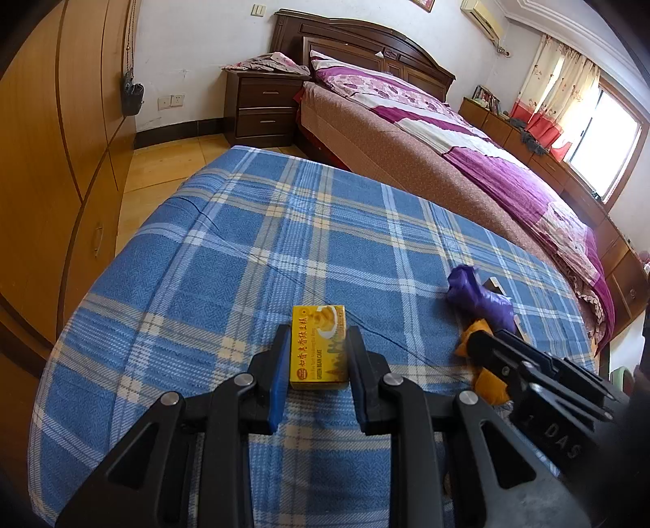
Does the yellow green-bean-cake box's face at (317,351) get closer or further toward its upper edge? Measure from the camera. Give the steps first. Normal (right, down, forward): [0.02, -0.57, -0.82]
Result: Further.
